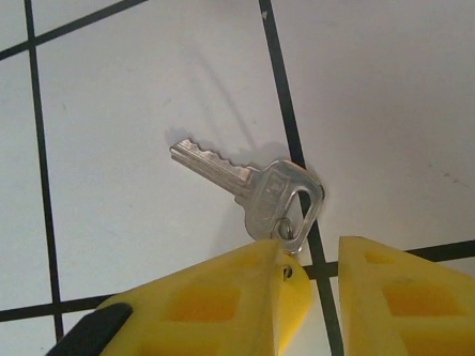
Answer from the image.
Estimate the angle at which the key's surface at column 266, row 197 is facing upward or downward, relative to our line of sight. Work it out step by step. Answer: Normal (right, down, forward): (-0.49, 0.05, -0.87)
Result: Down by 6 degrees
